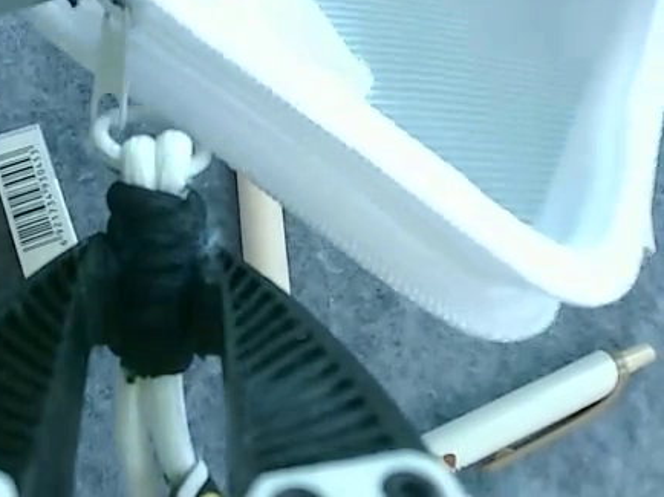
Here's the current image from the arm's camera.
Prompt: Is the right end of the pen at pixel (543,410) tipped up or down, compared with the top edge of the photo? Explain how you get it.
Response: Ends: right (654,350); left (437,466)
Result: Up

